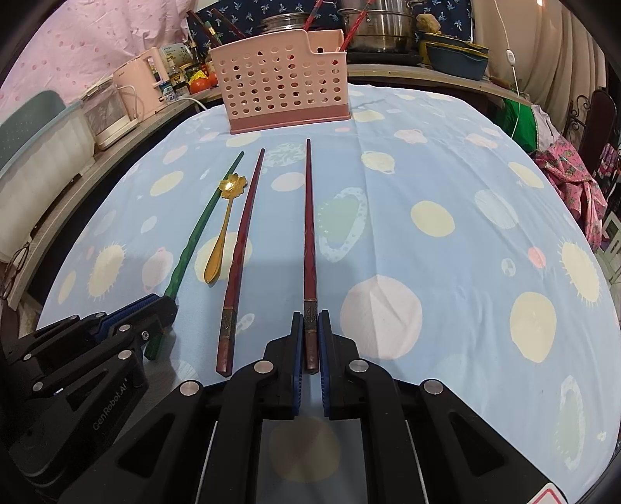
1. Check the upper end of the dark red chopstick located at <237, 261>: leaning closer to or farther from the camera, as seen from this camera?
Farther
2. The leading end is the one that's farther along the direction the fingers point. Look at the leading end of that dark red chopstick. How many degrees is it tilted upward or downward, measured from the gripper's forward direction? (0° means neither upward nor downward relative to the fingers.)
Up by 38°
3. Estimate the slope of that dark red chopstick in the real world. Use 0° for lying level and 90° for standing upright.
0°
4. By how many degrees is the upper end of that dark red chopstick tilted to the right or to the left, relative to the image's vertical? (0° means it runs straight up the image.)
Right by 10°
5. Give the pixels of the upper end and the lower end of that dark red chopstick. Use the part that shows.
<263, 148> and <223, 376>
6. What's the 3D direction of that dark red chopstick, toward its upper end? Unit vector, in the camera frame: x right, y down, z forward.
[-0.04, -0.77, 0.64]
